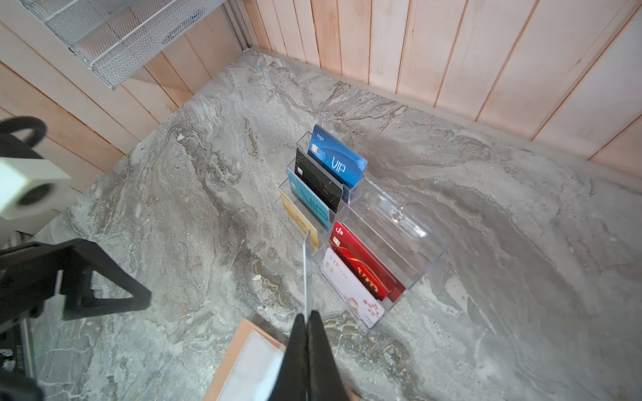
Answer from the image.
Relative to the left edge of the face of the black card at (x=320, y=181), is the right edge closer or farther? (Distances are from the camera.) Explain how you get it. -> Normal (right, down, forward): [-0.75, 0.35, -0.56]
Result: closer
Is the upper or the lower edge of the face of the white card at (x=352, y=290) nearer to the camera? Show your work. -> Normal (right, down, forward): [-0.74, 0.33, -0.59]
Result: upper
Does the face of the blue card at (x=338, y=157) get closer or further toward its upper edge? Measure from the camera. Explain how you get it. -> Normal (right, down, forward): [-0.72, 0.23, -0.66]
Result: closer
